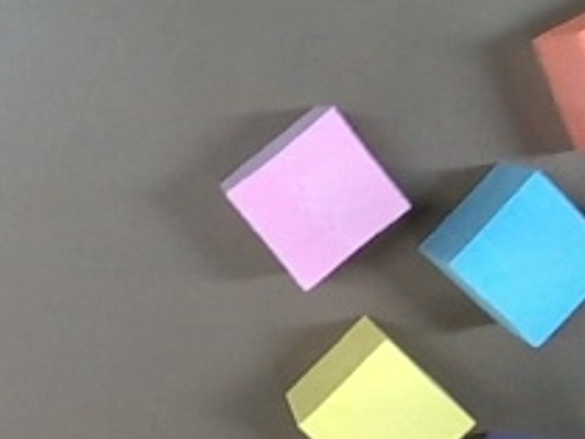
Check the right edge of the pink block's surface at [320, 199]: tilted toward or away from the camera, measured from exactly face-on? Away.
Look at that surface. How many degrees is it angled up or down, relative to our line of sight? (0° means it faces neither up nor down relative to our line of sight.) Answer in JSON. {"direction": "down", "degrees": 4}
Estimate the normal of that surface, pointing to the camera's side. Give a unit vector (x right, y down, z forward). (0.14, 0.09, -0.99)
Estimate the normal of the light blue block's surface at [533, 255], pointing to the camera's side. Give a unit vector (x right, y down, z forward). (0.12, 0.10, -0.99)
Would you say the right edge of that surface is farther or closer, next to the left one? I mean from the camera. Farther.
